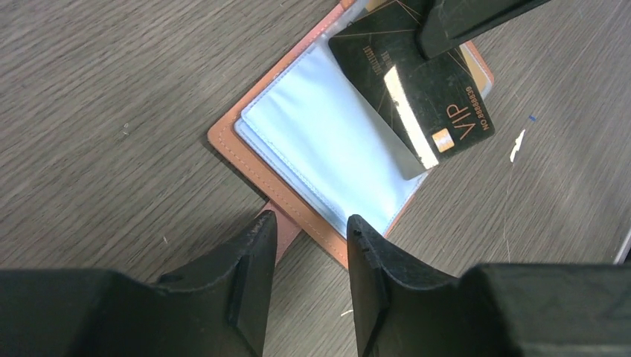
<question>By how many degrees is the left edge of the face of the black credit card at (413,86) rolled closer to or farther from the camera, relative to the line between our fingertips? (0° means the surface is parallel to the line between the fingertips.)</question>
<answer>closer by 3°</answer>
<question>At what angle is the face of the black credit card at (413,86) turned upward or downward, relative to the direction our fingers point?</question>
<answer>up by 35°</answer>
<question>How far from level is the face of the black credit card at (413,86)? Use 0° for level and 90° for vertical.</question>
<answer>26°</answer>
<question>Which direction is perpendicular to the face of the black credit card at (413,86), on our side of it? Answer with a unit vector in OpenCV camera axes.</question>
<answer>(0.05, 0.26, -0.97)</answer>
